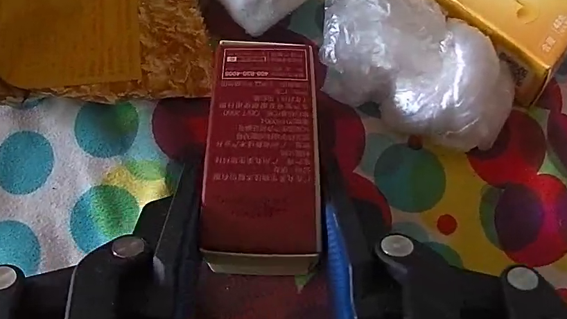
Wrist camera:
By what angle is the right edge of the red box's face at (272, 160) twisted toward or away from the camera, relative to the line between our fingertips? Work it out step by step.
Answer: Normal (right, down, forward): x=0.01, y=-0.41, z=-0.91
Line between the fingertips: x=1.00, y=0.00, z=0.06
Result: Toward the camera by 2 degrees.
